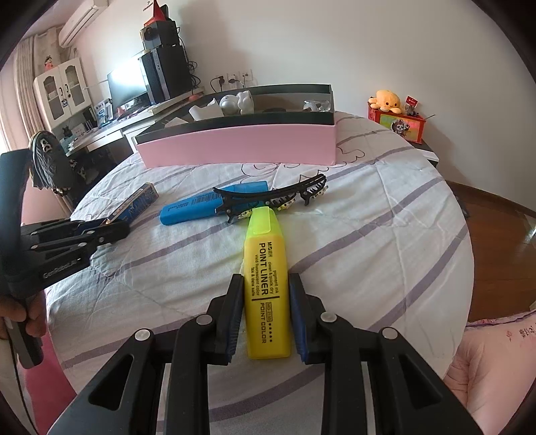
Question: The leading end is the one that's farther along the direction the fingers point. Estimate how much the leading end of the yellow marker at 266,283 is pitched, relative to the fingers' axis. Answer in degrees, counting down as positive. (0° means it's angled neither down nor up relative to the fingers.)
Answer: -38

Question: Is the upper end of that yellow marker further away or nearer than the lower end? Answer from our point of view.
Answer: further away

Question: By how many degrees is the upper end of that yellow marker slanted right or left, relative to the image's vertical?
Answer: 2° left

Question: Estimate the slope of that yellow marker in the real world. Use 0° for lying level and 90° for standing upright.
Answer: 7°

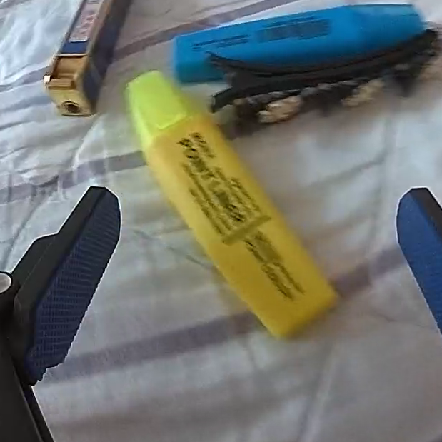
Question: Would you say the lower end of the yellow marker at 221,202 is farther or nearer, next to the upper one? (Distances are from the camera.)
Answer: nearer

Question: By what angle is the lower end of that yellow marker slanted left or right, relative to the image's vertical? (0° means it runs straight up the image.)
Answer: 34° right

